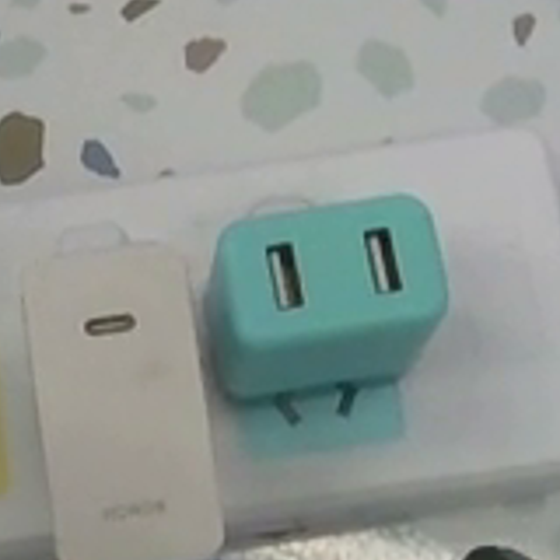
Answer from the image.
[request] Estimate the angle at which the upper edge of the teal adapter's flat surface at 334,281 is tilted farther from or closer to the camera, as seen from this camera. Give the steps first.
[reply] Normal (right, down, forward): [0.09, -0.34, -0.94]
Result: Farther from the camera by 20°.
